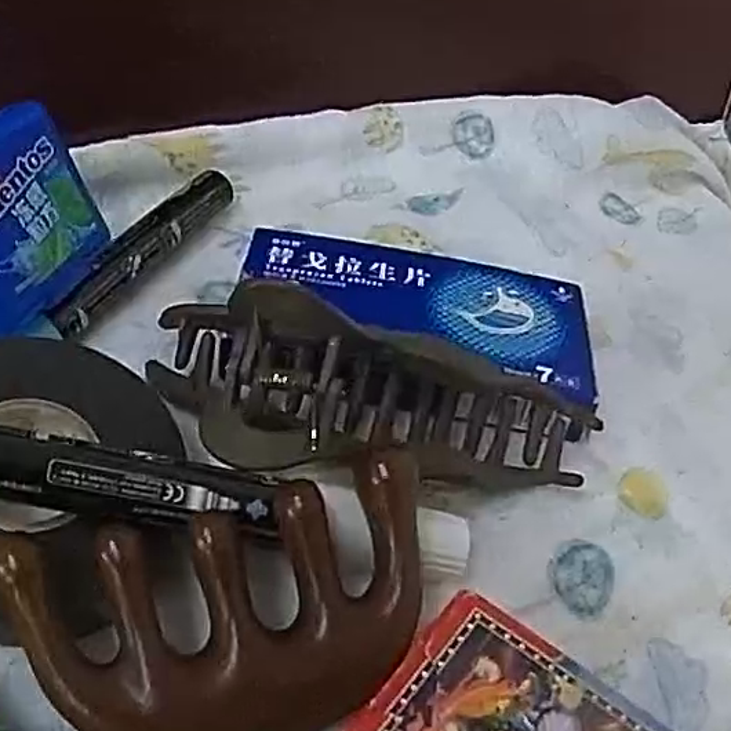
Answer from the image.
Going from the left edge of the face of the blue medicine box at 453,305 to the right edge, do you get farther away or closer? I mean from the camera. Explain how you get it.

Normal (right, down, forward): (0.14, -0.72, -0.68)
Result: Farther away

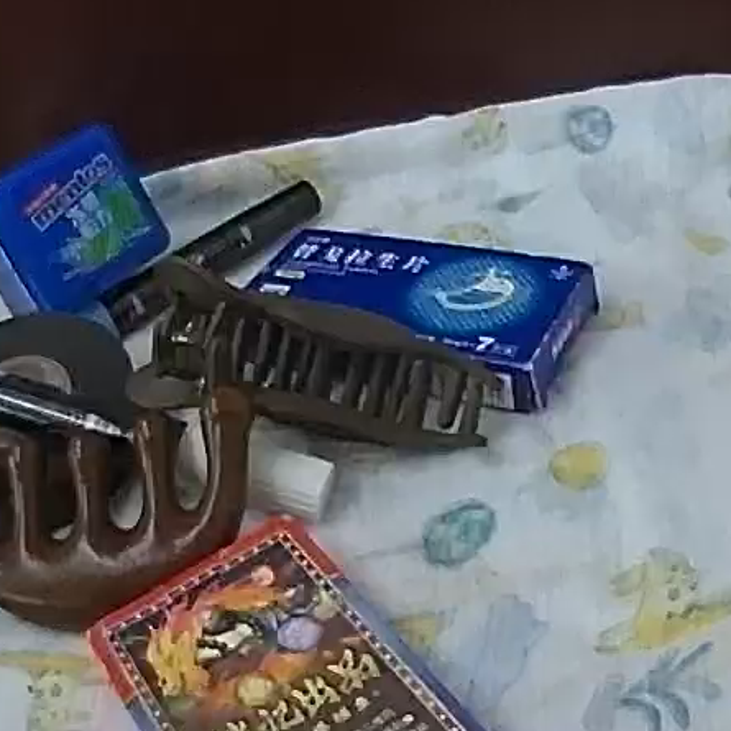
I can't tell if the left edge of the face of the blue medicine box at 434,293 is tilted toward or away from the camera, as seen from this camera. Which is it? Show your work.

Normal (right, down, forward): (-0.19, -0.78, -0.60)
Result: Away

